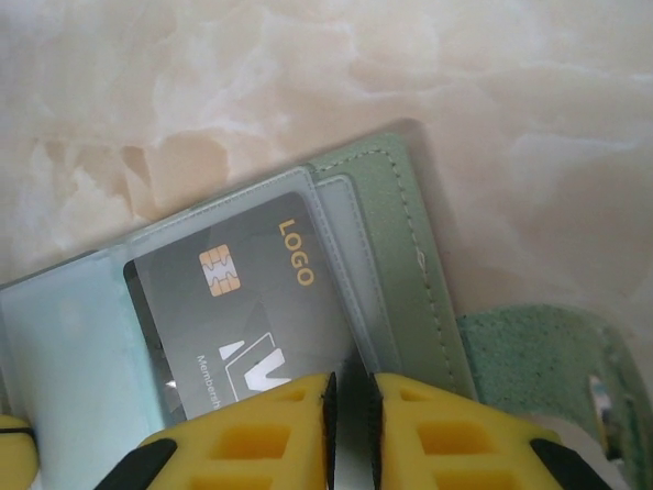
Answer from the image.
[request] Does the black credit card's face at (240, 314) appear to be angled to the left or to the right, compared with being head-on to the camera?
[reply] To the left.
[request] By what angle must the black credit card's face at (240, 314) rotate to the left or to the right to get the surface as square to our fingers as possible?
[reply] Turn it to the right by 22°.
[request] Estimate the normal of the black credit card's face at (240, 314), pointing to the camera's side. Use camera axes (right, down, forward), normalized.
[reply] (-0.40, 0.05, -0.91)
